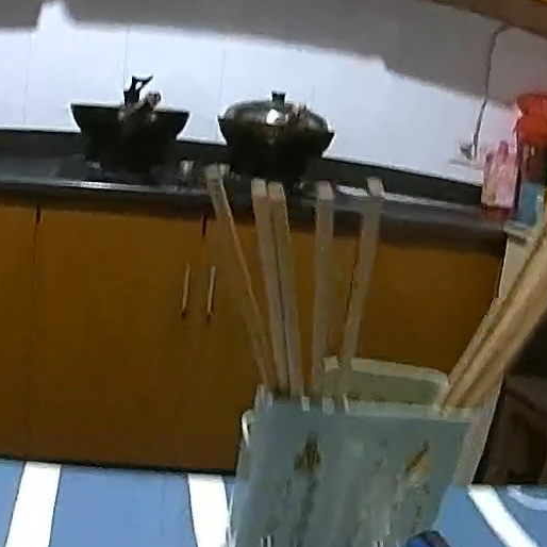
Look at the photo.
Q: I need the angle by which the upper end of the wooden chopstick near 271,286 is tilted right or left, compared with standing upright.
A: Left by 14°.
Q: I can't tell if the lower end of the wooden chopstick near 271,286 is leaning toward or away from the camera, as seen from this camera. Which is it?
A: Away from the camera.
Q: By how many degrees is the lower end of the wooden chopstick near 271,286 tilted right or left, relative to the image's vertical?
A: Right by 7°.
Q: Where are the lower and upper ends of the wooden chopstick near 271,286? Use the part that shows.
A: 282,393 and 257,179
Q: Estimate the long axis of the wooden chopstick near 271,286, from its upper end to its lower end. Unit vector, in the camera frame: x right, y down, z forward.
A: x=0.09, y=0.82, z=0.56
